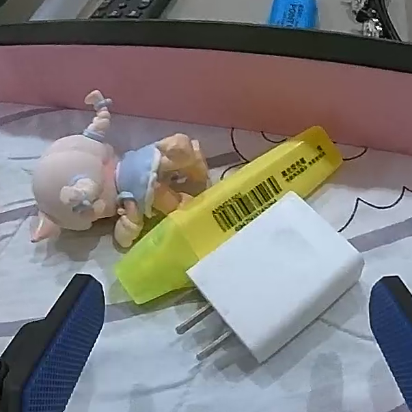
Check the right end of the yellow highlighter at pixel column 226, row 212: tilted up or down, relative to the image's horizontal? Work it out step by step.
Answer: Ends: right column 328, row 137; left column 123, row 286
Result: Up
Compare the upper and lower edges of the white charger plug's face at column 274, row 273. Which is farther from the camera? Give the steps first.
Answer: Normal (right, down, forward): x=-0.18, y=-0.49, z=-0.85
Result: Upper
